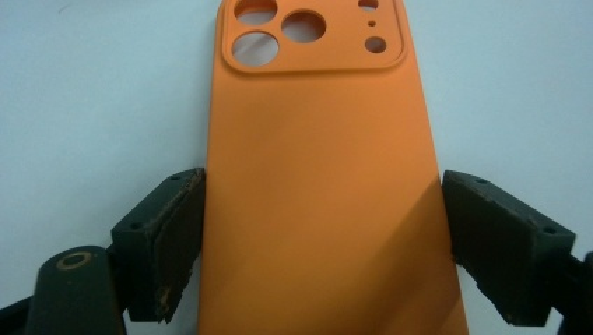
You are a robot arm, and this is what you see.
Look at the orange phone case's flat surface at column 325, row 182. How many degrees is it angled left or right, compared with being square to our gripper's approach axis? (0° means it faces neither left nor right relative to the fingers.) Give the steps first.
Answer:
Normal (right, down, forward): (0.03, -0.31, -0.95)
Fingers: (0.00, -0.32, 0.95)
Result: right by 2 degrees
